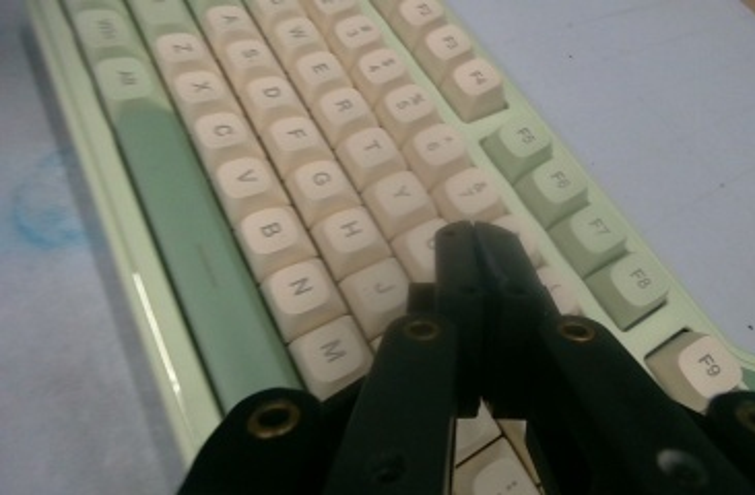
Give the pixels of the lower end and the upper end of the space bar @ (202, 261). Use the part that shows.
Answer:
(265, 405) and (134, 101)
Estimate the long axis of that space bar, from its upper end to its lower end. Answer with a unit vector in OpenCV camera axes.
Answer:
x=0.47, y=0.79, z=-0.39
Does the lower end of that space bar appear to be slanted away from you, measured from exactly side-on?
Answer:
No
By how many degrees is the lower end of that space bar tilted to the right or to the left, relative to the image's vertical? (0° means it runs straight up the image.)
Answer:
23° right
